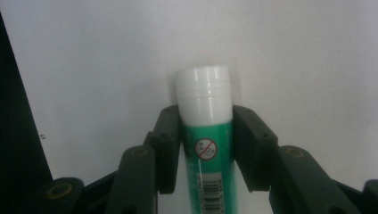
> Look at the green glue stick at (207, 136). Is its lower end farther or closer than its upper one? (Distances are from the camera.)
farther
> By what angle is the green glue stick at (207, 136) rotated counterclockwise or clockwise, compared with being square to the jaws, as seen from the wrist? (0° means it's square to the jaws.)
4° counterclockwise
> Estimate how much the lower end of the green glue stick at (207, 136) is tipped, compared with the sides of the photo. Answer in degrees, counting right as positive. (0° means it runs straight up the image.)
3
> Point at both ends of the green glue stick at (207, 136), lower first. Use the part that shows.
(212, 213) and (203, 67)
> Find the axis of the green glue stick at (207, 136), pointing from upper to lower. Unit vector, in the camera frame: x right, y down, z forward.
x=0.07, y=0.99, z=0.10
